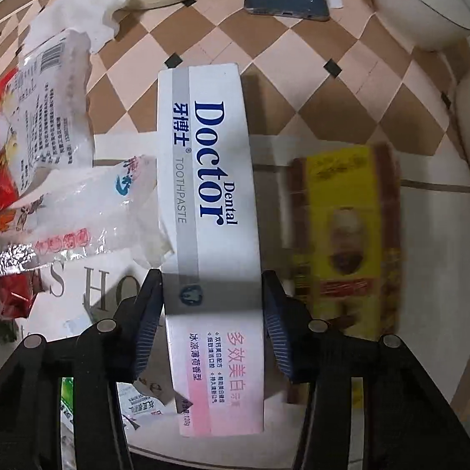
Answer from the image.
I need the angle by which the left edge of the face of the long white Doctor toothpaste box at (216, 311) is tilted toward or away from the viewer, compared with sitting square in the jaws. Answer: 2 degrees away.
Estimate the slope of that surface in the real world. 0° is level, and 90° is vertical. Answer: 6 degrees.
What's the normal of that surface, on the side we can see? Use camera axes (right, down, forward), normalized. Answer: (0.06, -0.05, -1.00)
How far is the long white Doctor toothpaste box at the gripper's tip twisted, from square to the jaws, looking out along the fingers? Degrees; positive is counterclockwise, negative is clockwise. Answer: 4
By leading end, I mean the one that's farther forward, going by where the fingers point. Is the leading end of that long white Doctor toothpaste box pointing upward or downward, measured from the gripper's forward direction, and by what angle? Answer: 67 degrees up.
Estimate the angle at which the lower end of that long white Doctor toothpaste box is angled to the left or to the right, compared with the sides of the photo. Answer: 3 degrees right.
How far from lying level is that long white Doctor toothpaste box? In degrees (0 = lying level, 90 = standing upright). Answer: 0 degrees.
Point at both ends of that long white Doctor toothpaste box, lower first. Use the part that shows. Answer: (220, 436) and (199, 64)
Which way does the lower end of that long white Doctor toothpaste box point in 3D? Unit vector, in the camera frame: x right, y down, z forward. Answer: (0.06, 1.00, -0.03)
